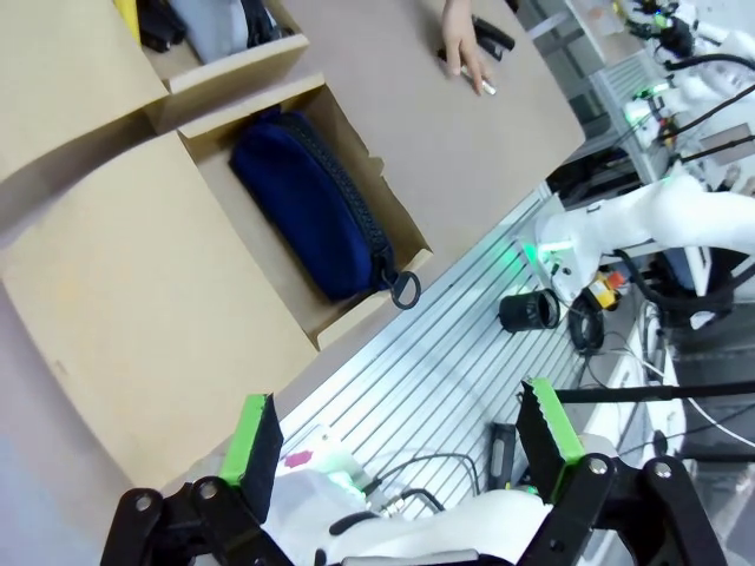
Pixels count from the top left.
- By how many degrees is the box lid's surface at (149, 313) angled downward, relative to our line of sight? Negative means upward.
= -5
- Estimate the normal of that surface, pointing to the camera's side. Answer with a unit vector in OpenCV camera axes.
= (0.52, -0.16, -0.84)
